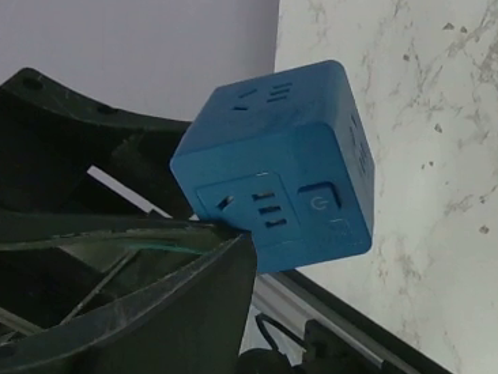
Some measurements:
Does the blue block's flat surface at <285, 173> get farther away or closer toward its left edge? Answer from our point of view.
Farther away.

